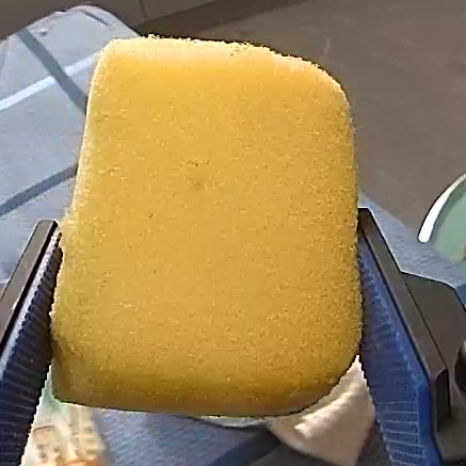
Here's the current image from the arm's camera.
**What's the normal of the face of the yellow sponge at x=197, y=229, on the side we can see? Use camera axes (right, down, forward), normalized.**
(0.06, -0.33, -0.94)

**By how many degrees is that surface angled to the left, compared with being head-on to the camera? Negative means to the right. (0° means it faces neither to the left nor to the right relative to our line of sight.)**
-1

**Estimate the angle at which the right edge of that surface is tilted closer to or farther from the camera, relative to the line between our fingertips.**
0 degrees

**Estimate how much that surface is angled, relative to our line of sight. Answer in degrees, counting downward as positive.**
-19

